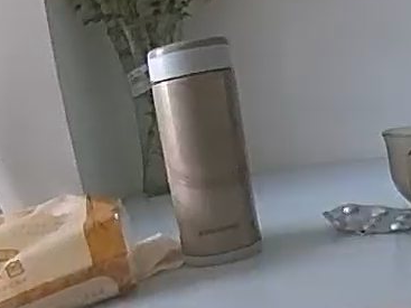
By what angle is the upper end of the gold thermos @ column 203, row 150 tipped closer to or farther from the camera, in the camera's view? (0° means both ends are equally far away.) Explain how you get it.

Ends: upper column 186, row 41; lower column 222, row 262
Axis, lower to upper (right, down, forward): [-0.18, -0.98, -0.06]
Result: closer by 3°

